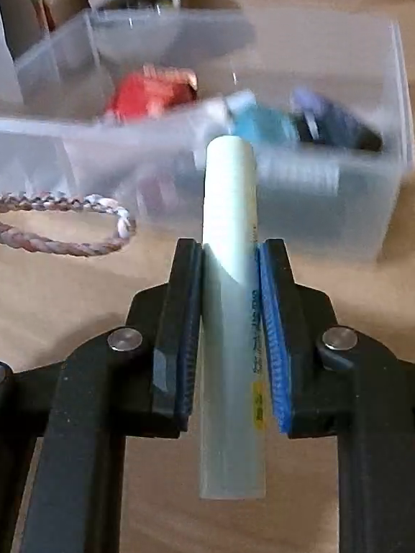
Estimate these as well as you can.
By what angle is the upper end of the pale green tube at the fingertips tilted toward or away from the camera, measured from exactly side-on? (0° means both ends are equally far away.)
14° away
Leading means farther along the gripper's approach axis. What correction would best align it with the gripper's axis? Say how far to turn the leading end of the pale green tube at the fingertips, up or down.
turn it 41° down
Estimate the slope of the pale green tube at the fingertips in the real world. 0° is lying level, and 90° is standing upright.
19°
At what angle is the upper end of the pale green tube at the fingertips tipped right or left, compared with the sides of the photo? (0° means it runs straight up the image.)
0°
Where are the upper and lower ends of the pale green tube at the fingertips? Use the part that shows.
(230,136) and (229,500)
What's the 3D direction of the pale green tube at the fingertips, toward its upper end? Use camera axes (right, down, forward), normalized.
[0.02, -0.96, 0.29]
